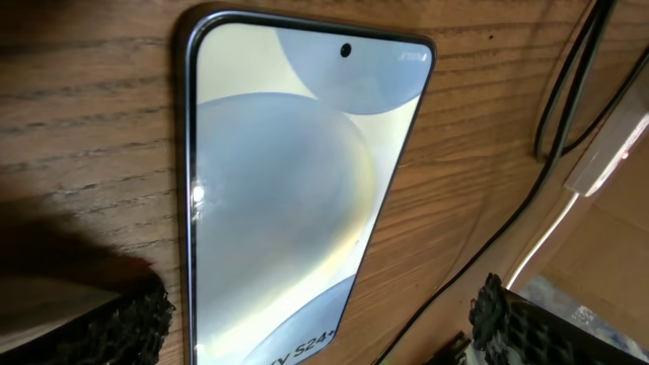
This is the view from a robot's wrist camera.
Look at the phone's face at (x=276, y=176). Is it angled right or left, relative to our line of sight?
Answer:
Right
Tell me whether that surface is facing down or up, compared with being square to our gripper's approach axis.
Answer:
Down
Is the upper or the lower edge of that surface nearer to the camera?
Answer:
The upper edge
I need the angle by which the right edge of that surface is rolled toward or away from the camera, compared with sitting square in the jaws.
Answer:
35 degrees away from the camera
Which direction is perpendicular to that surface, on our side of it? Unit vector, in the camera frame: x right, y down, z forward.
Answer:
(0.56, 0.52, -0.64)
